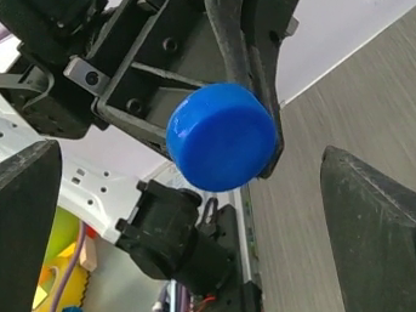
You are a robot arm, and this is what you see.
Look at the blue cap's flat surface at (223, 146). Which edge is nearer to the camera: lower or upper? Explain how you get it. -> Normal (right, down, forward): [0.32, 0.52, -0.79]
Result: The upper edge
